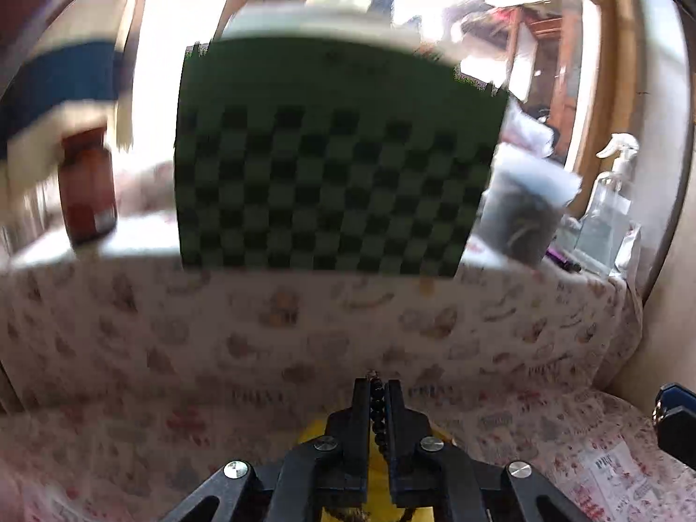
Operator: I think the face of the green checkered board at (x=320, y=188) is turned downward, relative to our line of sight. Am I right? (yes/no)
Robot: yes
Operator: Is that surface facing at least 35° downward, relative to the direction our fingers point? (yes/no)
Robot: no
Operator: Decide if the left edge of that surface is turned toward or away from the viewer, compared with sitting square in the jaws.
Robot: toward the viewer
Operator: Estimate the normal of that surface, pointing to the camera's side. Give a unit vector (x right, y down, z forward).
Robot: [0.14, 0.48, -0.86]
